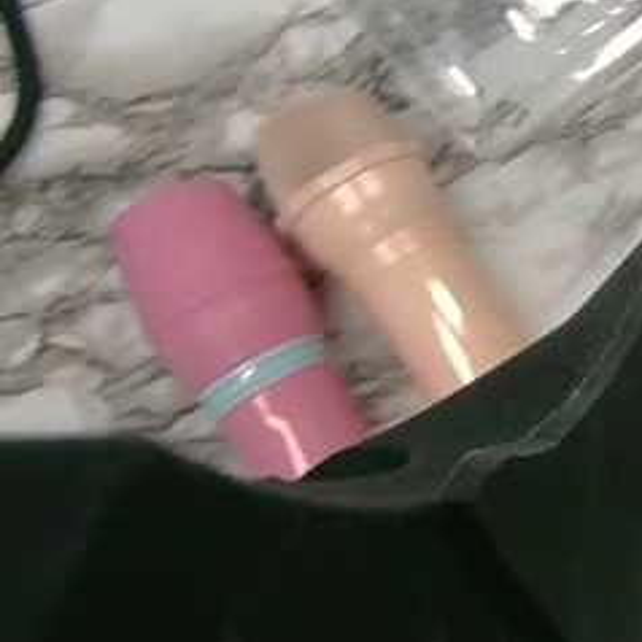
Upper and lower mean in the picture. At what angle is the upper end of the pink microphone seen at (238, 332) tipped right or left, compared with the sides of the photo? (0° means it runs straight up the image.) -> left by 31 degrees
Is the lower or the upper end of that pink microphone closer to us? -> the lower end
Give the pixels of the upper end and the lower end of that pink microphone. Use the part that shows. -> (155, 195) and (319, 465)
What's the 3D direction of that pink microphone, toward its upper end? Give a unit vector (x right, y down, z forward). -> [-0.49, -0.85, 0.17]
